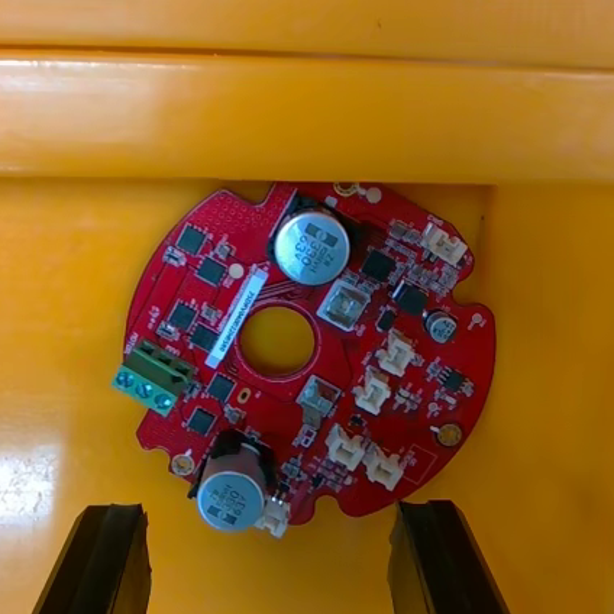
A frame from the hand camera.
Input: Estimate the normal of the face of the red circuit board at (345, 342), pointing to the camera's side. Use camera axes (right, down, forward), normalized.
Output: (0.01, 0.26, -0.96)
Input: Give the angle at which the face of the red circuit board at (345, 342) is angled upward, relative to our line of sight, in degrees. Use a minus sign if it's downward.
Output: -19
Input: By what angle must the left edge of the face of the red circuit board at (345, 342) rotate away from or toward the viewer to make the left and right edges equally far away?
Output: turn it away from the viewer by 5°
